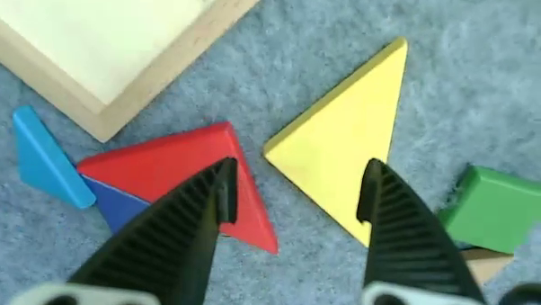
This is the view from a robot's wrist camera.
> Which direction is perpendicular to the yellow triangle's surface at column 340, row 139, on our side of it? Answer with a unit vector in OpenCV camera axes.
[0.01, 0.58, -0.81]
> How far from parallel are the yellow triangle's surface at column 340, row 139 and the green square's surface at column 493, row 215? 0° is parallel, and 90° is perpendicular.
3°
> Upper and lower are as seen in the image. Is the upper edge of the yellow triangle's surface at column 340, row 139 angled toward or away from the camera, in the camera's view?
Toward
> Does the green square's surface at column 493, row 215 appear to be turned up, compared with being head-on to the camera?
No
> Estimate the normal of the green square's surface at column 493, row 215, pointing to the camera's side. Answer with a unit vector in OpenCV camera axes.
[-0.03, 0.56, -0.83]
